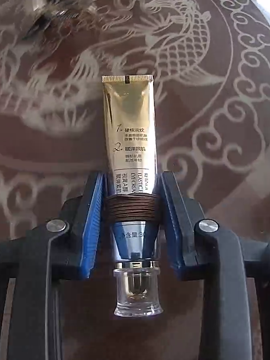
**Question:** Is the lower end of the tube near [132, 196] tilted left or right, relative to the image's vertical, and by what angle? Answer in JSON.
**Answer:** {"direction": "right", "degrees": 2}

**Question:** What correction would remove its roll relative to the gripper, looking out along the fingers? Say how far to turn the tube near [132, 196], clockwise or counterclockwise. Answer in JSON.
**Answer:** {"turn": "clockwise", "degrees": 2}

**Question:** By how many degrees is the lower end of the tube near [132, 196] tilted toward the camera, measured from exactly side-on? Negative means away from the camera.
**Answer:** 5

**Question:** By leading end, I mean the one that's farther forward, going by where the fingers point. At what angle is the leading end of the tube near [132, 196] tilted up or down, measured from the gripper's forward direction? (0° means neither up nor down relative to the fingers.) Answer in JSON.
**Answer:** {"direction": "up", "degrees": 52}

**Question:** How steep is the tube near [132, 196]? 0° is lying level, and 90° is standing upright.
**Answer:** 6°

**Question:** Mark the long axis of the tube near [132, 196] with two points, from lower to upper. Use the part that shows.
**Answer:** [136, 316] and [129, 75]

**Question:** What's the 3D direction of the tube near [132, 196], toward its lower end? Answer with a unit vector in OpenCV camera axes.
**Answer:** (0.03, 0.99, -0.14)

